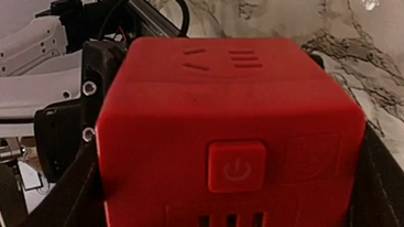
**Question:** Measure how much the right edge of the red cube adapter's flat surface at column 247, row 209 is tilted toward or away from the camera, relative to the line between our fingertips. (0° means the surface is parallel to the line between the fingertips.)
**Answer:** 5 degrees away

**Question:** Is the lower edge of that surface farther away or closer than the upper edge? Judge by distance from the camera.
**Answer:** farther away

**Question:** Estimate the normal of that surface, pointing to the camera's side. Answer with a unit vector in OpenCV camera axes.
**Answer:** (0.05, 0.38, -0.92)

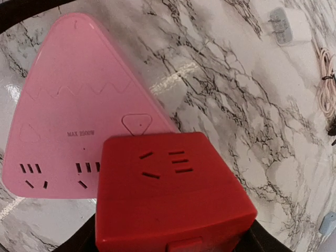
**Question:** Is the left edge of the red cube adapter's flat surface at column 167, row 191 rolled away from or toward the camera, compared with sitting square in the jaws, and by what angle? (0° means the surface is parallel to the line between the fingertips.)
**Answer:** 3 degrees toward

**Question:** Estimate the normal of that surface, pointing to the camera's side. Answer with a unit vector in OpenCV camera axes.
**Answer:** (0.05, -0.84, -0.54)

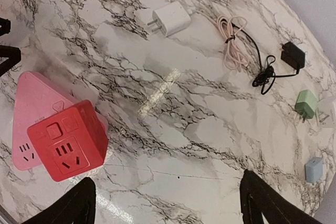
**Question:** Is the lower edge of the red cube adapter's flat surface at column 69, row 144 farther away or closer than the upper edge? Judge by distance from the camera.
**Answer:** farther away

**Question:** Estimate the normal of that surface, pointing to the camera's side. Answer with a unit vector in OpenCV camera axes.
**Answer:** (0.24, 0.13, -0.96)

